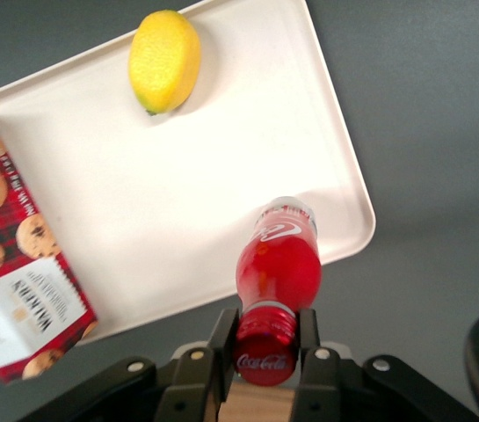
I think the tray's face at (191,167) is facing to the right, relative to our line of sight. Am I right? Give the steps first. Normal (right, down, forward): (-0.15, 0.21, -0.97)
Result: no
